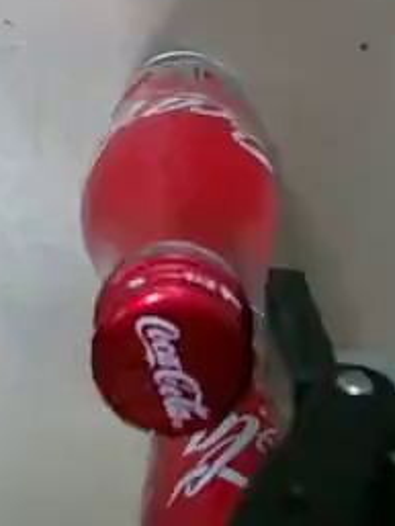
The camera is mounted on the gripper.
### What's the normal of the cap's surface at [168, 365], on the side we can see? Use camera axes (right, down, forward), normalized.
x=0.01, y=0.44, z=-0.90

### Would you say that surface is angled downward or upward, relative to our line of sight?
Downward

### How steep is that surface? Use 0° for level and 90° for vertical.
3 deg

